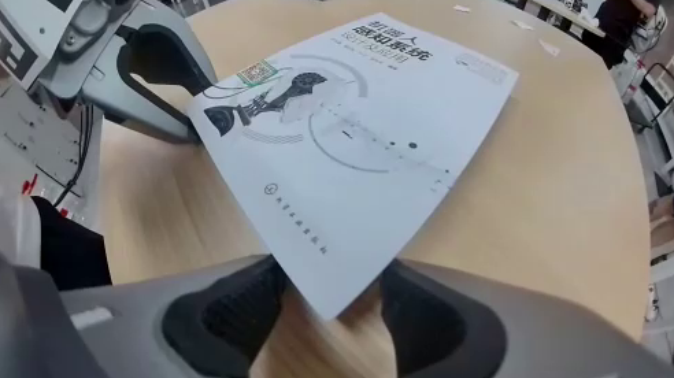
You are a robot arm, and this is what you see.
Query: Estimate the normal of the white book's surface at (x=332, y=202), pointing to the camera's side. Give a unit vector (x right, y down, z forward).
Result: (-0.02, -0.42, -0.91)
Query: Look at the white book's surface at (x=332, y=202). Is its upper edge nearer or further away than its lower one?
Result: further away
